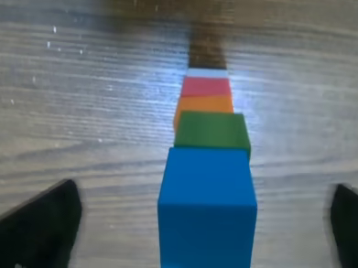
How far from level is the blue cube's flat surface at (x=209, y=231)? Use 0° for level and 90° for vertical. 3 degrees
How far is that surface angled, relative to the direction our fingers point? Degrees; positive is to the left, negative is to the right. 0
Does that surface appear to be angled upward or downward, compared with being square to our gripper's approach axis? upward
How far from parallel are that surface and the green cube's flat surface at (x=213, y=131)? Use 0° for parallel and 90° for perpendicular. 81 degrees
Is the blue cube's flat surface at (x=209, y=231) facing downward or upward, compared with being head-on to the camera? downward
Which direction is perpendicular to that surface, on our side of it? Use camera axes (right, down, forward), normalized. [-0.10, 0.43, -0.90]
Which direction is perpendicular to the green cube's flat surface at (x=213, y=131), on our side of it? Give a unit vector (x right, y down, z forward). [-0.01, -0.83, -0.56]
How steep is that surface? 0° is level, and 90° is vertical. 84 degrees
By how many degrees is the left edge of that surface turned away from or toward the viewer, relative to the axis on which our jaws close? 1 degree toward the viewer
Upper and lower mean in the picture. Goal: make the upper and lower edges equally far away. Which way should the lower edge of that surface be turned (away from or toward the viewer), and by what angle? turn it 56 degrees away from the viewer
